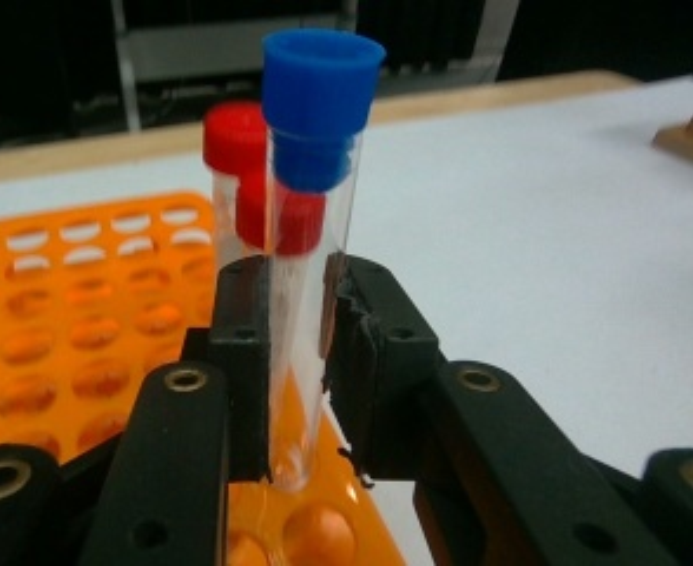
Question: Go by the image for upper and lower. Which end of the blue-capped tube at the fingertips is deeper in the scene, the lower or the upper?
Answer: the lower end

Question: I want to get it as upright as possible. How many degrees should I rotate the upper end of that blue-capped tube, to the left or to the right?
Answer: turn it to the right by 2°

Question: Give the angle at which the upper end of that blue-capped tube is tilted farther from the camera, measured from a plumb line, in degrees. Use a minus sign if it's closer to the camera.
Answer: 4

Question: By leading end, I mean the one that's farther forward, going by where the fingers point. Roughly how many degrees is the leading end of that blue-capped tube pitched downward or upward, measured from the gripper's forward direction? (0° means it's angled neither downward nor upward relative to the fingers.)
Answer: downward by 72°

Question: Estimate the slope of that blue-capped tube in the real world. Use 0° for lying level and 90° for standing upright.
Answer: 86°

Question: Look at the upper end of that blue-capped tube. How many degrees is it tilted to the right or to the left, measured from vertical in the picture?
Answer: to the right by 4°

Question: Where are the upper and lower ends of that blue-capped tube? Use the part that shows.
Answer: 320,29 and 289,489

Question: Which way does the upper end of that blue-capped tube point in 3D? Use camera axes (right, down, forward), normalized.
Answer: (0.10, -0.81, -0.58)

